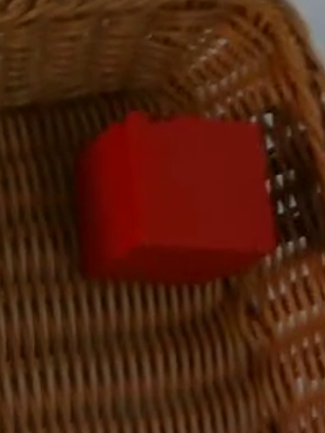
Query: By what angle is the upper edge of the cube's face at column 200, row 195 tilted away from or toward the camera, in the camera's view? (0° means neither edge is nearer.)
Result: 18° away
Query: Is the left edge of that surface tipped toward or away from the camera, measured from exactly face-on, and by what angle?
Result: 28° toward
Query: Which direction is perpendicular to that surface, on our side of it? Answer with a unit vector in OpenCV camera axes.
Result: (0.43, -0.26, -0.87)
